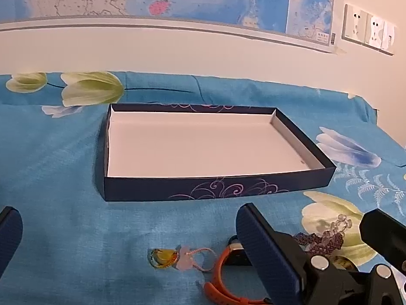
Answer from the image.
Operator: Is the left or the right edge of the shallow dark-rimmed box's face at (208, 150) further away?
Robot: the right edge
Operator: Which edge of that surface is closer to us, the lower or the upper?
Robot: the lower edge
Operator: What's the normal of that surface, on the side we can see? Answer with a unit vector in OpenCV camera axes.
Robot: x=0.17, y=-0.82, z=-0.55
